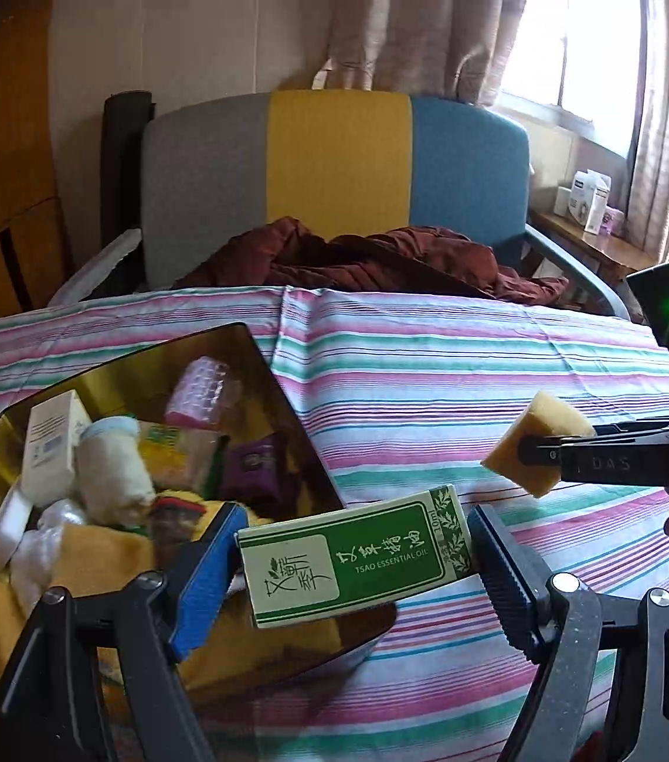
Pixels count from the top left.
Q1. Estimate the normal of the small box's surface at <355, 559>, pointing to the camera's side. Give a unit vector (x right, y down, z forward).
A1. (0.01, -0.55, -0.84)

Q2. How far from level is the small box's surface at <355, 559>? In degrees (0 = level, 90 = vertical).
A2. 17°

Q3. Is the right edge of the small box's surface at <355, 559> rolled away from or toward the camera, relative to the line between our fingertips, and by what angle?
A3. away from the camera by 3°

